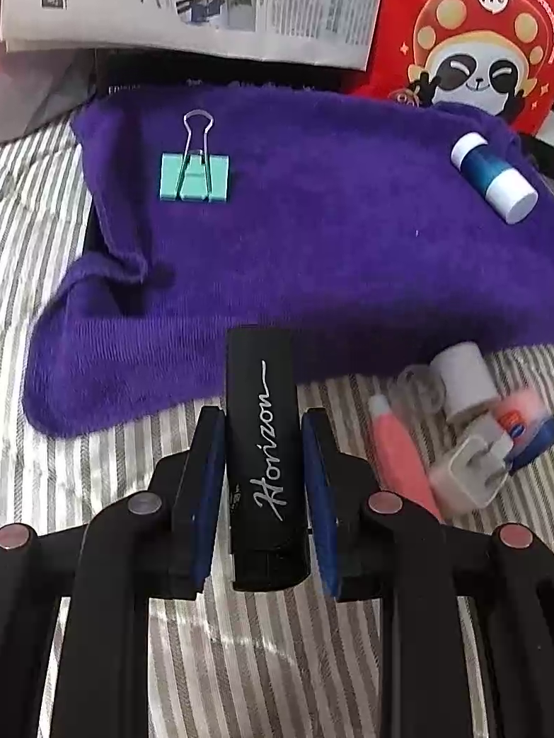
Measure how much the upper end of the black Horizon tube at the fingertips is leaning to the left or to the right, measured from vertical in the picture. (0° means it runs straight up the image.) left by 3 degrees
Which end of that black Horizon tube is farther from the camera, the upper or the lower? upper
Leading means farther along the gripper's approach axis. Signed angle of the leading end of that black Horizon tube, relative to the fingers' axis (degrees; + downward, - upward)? -41
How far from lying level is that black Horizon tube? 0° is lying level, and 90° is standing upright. 1 degree
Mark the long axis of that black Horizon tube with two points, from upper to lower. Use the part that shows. 255,326 and 271,591
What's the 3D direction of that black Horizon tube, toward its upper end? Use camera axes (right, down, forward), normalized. [-0.07, -0.90, 0.43]
